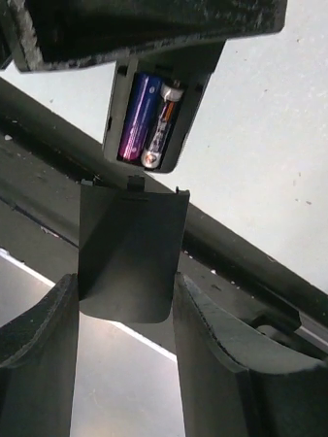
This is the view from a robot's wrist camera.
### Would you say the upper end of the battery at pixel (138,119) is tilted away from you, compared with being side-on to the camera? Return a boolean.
False

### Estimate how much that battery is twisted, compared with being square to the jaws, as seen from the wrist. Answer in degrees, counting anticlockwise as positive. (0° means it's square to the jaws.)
-14

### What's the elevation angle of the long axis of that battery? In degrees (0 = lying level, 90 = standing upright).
4 degrees.

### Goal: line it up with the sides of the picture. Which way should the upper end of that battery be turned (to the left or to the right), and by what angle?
Turn it to the left by 15 degrees.

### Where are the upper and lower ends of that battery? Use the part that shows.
(150,74) and (127,161)

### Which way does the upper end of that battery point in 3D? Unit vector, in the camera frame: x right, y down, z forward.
[0.28, -0.75, -0.61]

